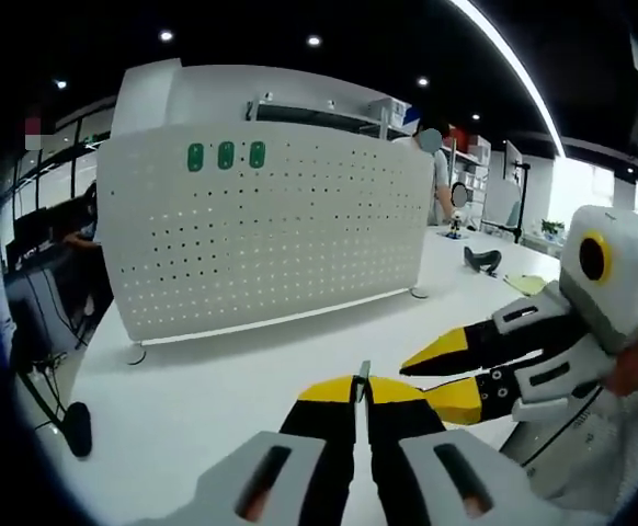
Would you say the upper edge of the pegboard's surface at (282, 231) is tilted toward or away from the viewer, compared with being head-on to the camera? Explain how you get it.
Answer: Normal (right, down, forward): x=0.41, y=0.33, z=-0.85
Result: toward
